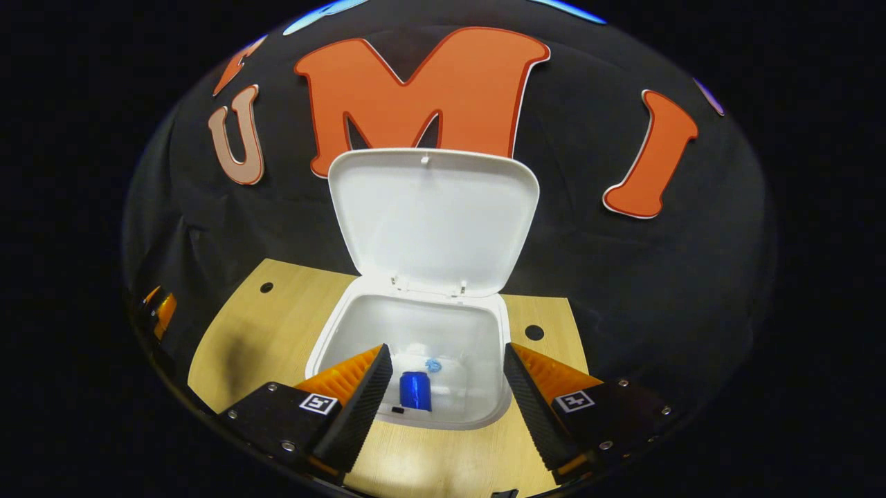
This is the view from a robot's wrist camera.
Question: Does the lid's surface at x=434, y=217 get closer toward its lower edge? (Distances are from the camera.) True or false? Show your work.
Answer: Normal (right, down, forward): x=-0.14, y=0.63, z=-0.76
Result: false

